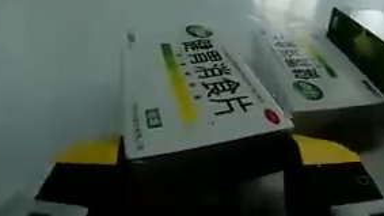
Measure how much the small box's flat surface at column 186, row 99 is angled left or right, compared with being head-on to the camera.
Left by 8 degrees.
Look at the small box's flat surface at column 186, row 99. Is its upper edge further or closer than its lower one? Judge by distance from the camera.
Further.
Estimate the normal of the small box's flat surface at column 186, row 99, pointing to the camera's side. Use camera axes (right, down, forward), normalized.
x=-0.08, y=-0.76, z=-0.65
